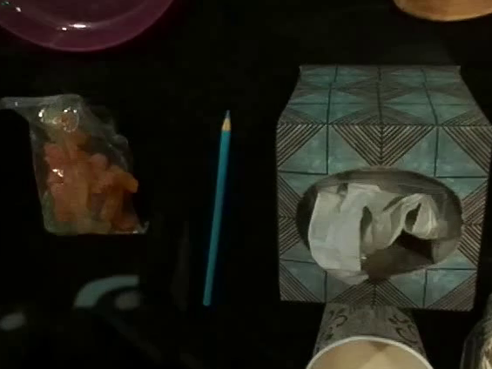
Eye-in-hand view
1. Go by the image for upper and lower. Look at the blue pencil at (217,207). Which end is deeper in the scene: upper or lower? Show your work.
Ends: upper (228,110); lower (206,306)
Axis, lower to upper (right, down, forward): [0.12, -0.90, -0.42]
Result: Lower
